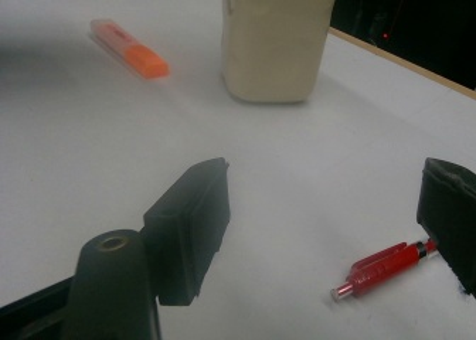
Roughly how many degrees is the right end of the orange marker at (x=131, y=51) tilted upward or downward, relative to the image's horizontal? Down by 40 degrees.
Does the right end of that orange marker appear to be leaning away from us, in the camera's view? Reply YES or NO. NO
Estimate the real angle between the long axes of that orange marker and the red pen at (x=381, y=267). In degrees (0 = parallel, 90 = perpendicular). 73 degrees.
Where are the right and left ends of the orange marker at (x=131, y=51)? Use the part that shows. (x=164, y=78) and (x=93, y=19)
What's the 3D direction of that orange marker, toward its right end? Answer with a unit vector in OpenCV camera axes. x=0.63, y=0.57, z=-0.54
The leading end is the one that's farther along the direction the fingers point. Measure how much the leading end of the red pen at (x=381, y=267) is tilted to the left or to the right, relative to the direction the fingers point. Right by 60 degrees.
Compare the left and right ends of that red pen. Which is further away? Right.
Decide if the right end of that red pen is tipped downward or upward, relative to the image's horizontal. Up.
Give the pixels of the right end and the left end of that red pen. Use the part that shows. (x=432, y=240) and (x=331, y=294)
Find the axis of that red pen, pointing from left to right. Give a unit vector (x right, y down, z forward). x=0.93, y=-0.25, z=0.27
